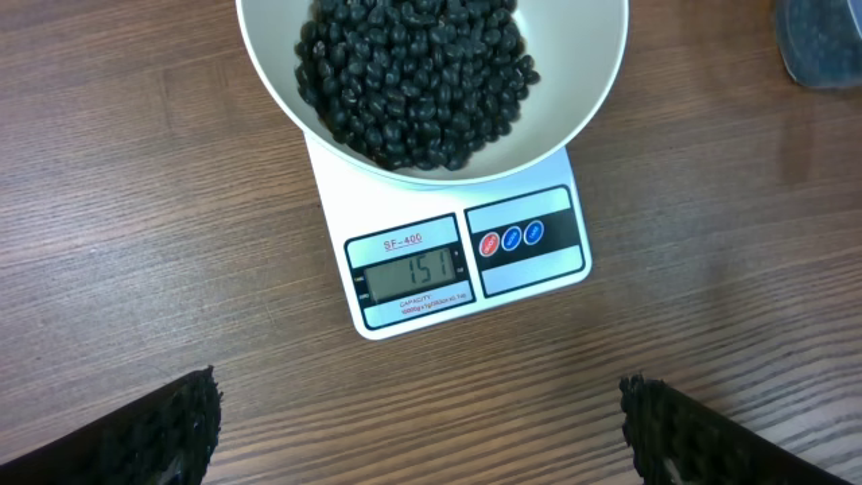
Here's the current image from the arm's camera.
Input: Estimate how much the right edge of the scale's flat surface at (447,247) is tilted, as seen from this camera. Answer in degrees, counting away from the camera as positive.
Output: 10
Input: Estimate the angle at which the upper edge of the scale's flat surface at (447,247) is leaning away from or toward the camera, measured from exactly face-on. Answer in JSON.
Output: {"direction": "toward", "degrees": 3}
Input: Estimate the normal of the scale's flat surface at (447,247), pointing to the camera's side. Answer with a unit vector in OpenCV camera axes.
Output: (0.13, 0.04, -0.99)
